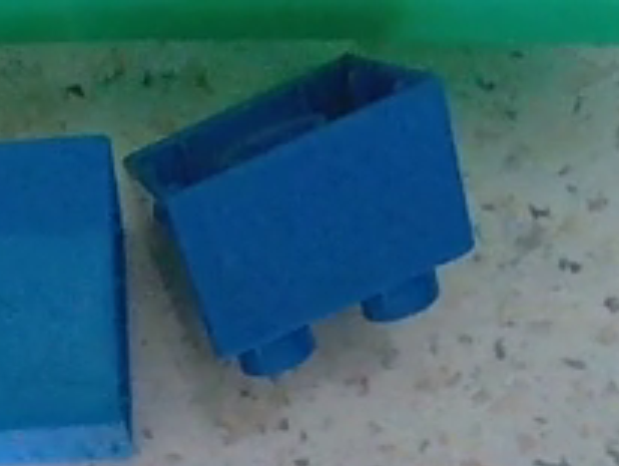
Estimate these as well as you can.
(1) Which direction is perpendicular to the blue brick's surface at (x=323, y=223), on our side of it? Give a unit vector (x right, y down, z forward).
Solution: (0.26, 0.13, -0.96)
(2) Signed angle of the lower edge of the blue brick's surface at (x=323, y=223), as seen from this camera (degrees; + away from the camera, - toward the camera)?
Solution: 8
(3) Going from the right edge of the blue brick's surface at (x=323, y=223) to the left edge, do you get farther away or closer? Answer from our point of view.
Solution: closer
